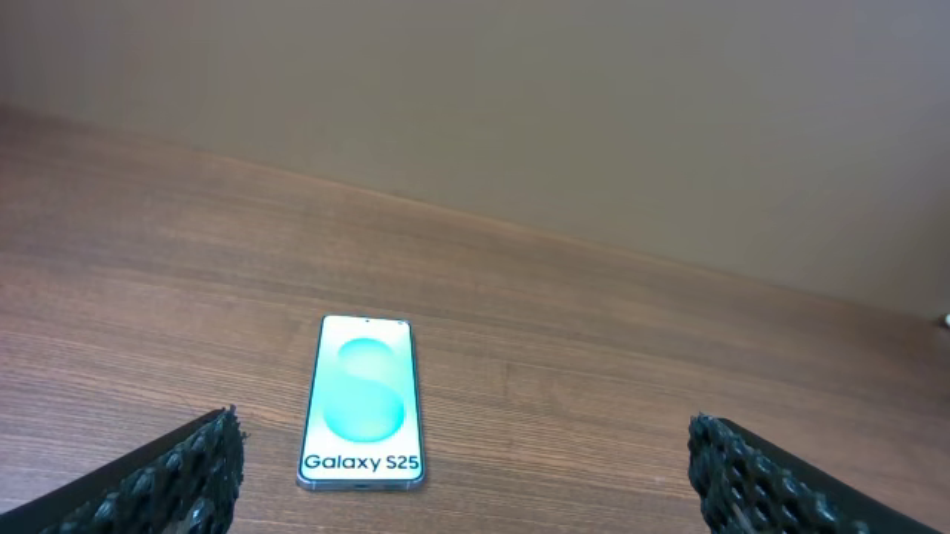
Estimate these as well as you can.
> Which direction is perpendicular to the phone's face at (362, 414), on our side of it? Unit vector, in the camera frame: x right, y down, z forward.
(0.24, -0.84, -0.48)
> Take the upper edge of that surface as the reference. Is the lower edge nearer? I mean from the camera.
Yep
